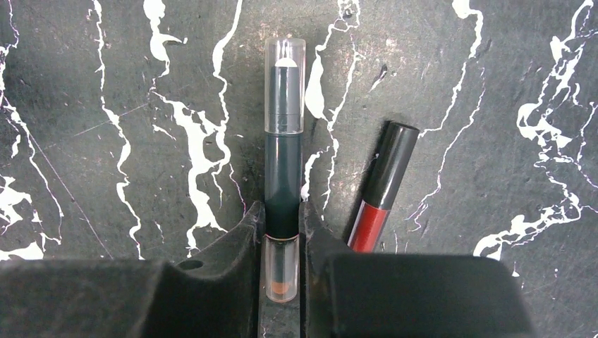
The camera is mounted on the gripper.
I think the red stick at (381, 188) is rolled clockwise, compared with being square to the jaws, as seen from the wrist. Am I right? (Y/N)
Y
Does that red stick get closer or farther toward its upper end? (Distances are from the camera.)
Closer
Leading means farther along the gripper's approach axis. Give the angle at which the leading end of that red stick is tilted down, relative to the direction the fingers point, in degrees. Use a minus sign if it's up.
-60
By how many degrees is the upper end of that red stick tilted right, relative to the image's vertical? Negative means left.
19
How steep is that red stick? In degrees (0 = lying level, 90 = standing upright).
2°
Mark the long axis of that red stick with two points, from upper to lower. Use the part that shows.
(404, 124) and (359, 252)
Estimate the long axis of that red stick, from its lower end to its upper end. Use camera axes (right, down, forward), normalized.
(0.23, -0.92, -0.32)
